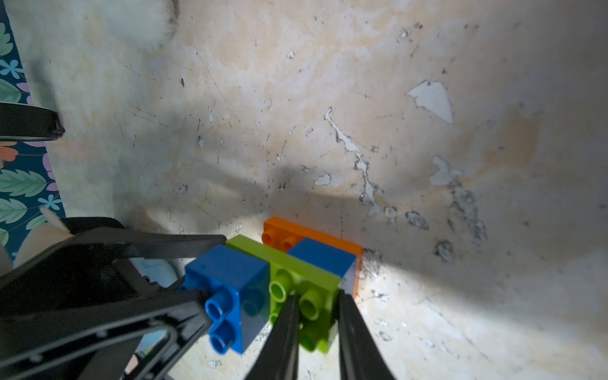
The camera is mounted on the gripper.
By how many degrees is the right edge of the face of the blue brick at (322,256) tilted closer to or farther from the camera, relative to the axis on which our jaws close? farther by 3 deg
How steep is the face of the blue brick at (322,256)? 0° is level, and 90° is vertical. 89 deg
